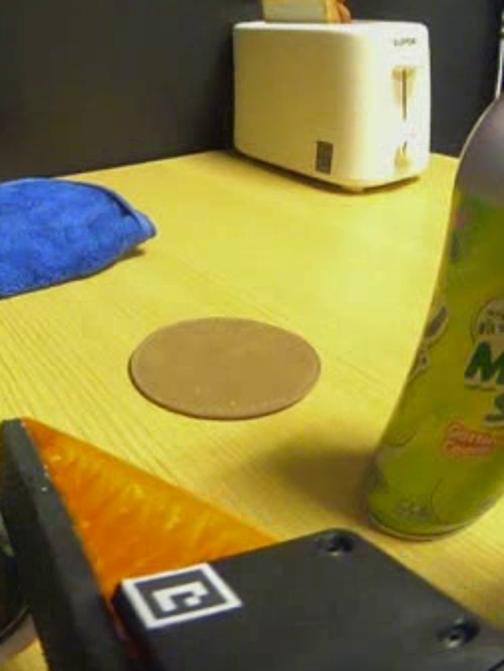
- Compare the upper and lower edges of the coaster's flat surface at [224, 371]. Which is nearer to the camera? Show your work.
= Normal (right, down, forward): x=0.10, y=-0.85, z=-0.51
Result: Lower
